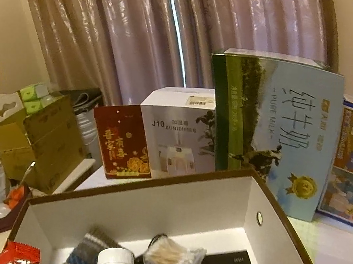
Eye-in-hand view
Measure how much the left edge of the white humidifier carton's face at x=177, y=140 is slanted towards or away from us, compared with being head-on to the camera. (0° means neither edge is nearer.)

away by 22°

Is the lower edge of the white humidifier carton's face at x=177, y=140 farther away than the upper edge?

yes

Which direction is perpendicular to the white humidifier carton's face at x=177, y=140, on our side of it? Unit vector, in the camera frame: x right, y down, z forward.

x=-0.34, y=0.39, z=-0.85

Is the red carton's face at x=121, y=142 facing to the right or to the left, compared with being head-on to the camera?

left

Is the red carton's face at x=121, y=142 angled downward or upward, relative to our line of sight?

down

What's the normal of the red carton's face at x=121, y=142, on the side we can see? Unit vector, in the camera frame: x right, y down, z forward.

x=-0.08, y=0.36, z=-0.93

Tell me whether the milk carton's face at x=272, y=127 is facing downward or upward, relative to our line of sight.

down

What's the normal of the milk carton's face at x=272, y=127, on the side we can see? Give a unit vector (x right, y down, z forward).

x=-0.33, y=0.41, z=-0.85

